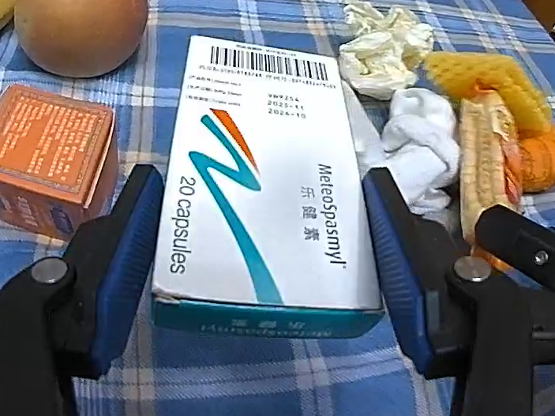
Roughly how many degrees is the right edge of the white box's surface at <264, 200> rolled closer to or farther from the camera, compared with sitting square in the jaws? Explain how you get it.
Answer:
Normal (right, down, forward): [0.21, -0.53, -0.82]
Line between the fingertips: [1.00, 0.00, 0.03]
Result: 10 degrees farther from the camera
